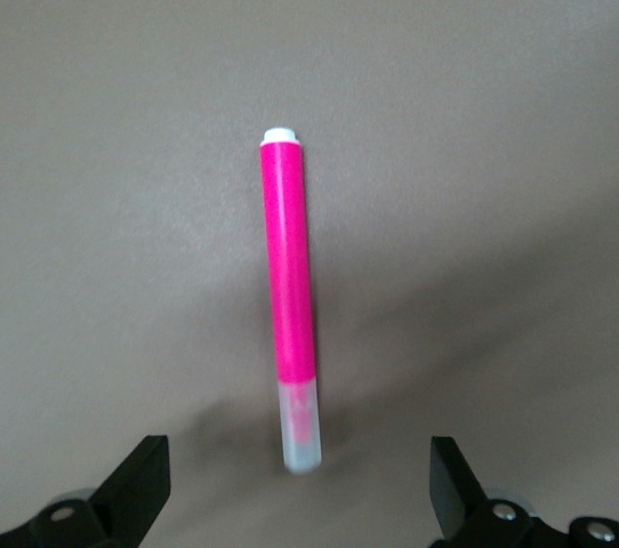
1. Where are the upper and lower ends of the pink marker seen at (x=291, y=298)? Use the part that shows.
(x=279, y=128) and (x=304, y=472)
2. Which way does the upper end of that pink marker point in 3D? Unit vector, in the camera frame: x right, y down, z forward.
[-0.07, -0.99, -0.10]
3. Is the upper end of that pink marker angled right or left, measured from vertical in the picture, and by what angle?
Left by 4°.
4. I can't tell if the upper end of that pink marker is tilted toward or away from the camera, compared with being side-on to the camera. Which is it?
Toward the camera.
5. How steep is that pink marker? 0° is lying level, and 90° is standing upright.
1°.
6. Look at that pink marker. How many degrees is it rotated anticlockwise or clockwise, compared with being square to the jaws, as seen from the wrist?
Anticlockwise by 2°.
